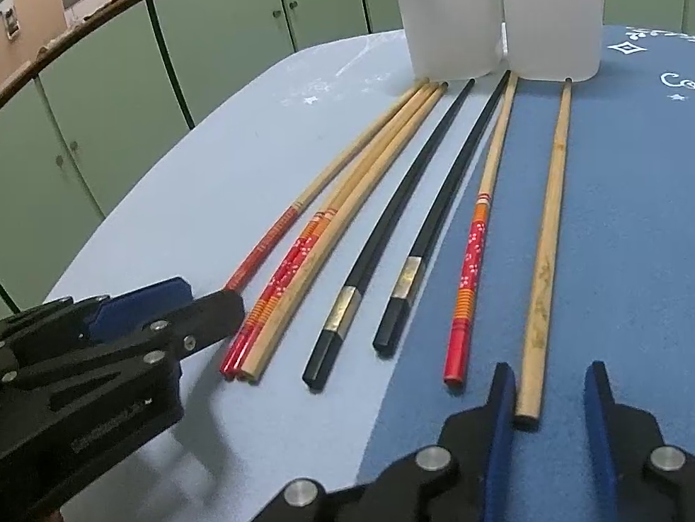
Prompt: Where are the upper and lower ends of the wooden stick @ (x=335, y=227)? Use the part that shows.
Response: (x=447, y=85) and (x=245, y=382)

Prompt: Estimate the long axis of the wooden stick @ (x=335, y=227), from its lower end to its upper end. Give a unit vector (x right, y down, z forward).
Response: (0.44, -0.70, 0.56)

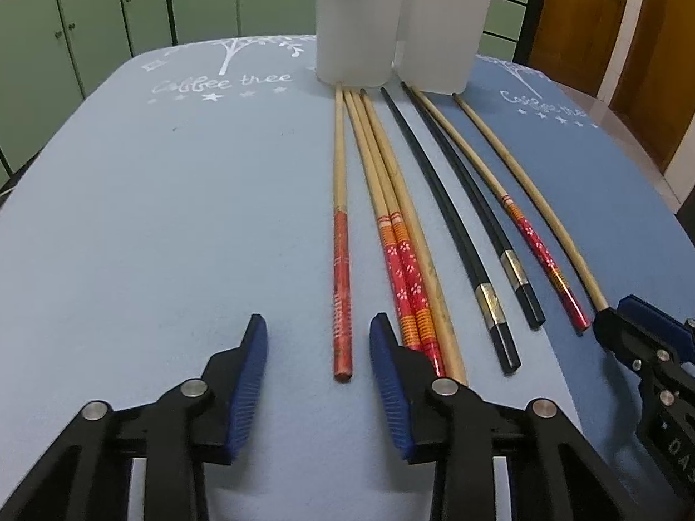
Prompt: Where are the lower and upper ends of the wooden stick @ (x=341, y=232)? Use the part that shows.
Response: (x=342, y=381) and (x=337, y=83)

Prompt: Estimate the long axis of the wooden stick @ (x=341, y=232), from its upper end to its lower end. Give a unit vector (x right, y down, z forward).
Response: (0.02, 0.79, -0.61)

